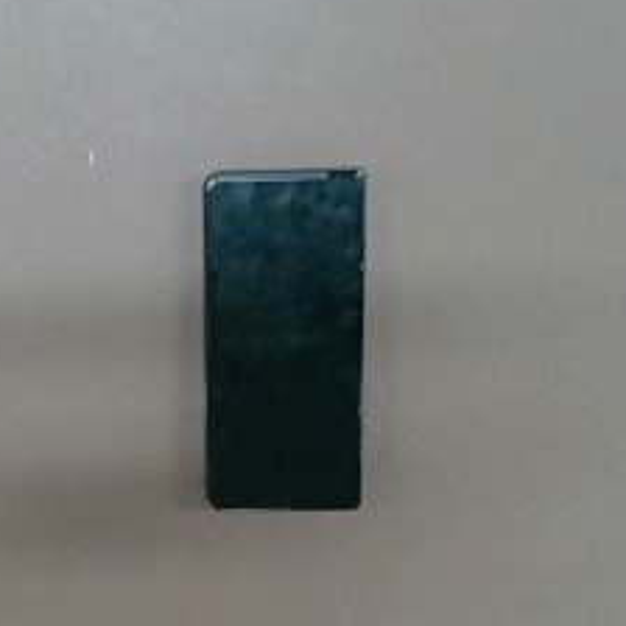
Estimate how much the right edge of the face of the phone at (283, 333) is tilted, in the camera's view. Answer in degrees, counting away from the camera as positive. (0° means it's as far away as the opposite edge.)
8
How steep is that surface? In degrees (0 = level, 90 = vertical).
1 degree
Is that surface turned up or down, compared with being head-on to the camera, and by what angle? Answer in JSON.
{"direction": "down", "degrees": 10}
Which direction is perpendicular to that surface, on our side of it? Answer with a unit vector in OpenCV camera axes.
x=0.16, y=0.15, z=-0.98
